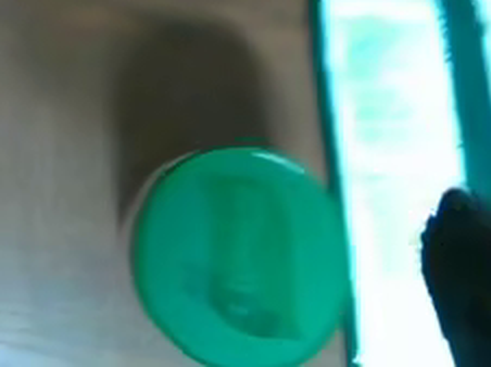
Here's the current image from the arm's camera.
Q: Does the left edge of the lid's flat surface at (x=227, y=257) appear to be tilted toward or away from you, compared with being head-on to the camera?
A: Toward me
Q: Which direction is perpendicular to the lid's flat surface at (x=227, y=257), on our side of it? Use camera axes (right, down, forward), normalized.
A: (0.30, -0.06, -0.95)
